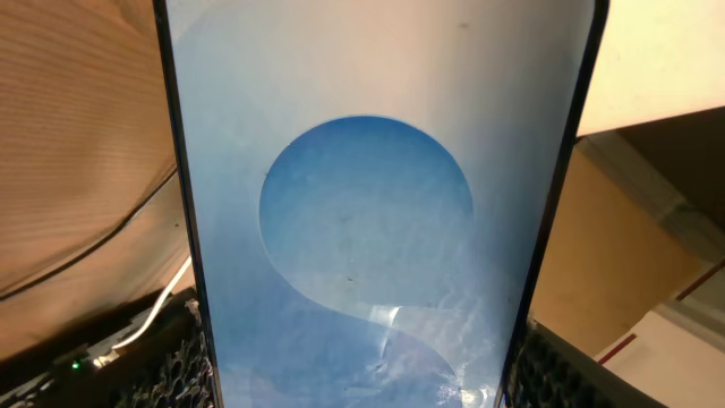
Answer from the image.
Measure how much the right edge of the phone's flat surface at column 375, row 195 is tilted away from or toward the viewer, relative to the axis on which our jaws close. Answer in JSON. {"direction": "toward", "degrees": 1}
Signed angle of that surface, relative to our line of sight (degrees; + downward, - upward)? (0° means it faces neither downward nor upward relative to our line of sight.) 18
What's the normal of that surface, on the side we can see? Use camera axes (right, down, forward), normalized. x=-0.02, y=0.33, z=-0.94
